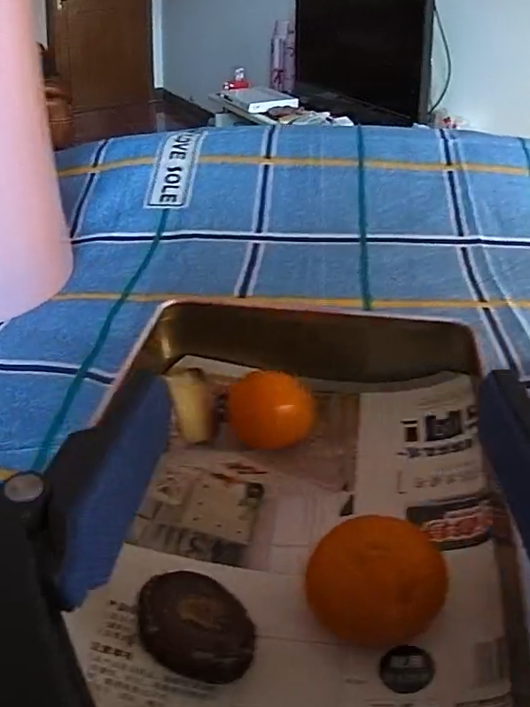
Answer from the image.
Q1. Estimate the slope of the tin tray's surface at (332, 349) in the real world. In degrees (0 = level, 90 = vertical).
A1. 86 deg

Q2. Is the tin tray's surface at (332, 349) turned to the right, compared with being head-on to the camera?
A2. No

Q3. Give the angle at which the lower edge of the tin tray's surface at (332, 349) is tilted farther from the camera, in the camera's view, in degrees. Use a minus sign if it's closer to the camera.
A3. 42

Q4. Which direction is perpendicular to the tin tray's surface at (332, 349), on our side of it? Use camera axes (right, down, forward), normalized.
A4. x=-0.21, y=0.67, z=-0.72

